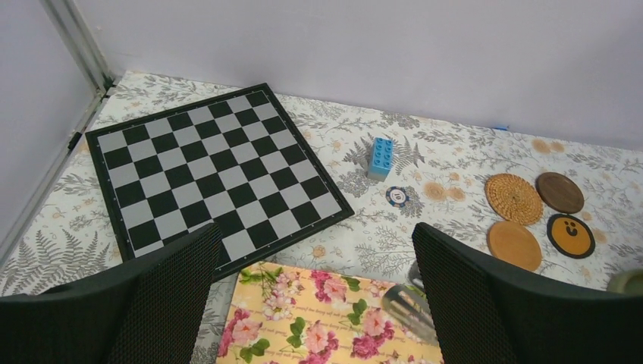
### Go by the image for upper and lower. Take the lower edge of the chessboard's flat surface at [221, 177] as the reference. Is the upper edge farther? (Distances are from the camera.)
Yes.

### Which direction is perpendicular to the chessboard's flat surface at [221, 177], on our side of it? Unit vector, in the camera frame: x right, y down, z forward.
[0.14, -0.54, -0.83]

